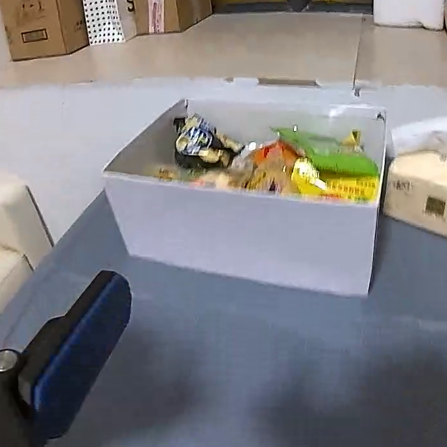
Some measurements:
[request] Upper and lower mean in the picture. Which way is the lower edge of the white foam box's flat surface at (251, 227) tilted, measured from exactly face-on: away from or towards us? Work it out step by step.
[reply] Normal (right, down, forward): (-0.36, 0.65, -0.67)
Result: Away
